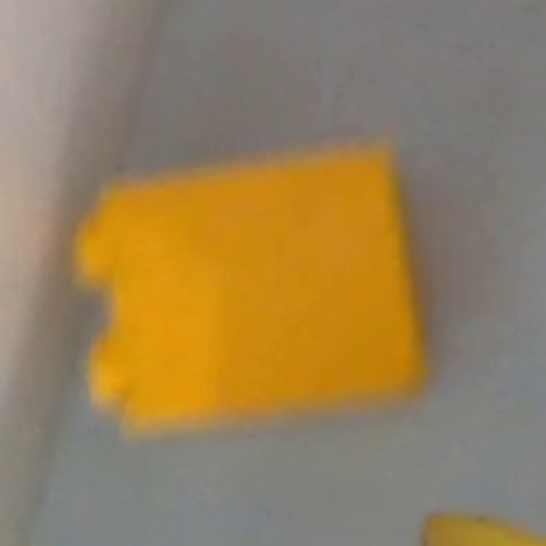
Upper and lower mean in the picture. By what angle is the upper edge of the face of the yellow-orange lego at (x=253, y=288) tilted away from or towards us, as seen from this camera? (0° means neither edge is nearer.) Away by 2°.
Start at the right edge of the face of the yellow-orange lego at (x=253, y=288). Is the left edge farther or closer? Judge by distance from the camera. Farther.
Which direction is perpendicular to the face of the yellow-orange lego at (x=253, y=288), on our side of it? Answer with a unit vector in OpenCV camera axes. x=-0.13, y=-0.05, z=-0.99
